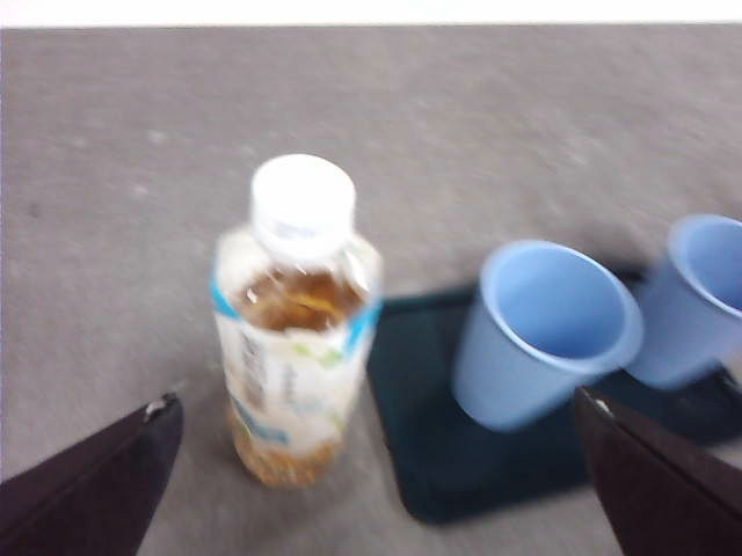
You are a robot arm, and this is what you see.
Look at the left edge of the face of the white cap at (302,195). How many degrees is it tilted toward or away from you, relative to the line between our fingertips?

12 degrees toward

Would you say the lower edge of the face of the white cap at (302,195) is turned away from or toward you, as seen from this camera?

toward

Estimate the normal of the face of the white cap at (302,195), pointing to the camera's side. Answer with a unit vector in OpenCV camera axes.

x=0.19, y=-0.52, z=-0.83

